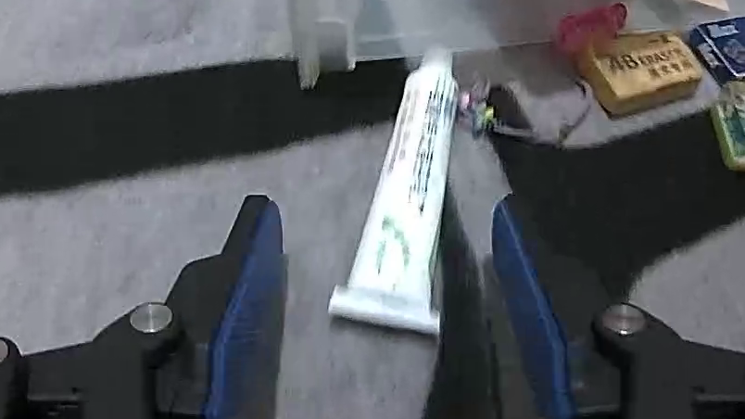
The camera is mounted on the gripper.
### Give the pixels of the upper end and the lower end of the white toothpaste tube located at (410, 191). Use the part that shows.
(438, 53) and (380, 329)

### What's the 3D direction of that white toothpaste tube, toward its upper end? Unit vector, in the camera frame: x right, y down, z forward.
x=0.21, y=-0.87, z=0.45

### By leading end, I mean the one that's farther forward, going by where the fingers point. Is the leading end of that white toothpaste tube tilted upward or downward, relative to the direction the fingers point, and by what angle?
33 degrees up

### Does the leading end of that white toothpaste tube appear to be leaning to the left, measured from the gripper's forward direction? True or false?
False

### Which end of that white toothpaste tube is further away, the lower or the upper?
Upper

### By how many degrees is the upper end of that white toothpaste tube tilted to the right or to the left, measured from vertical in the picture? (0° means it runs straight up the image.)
12 degrees right

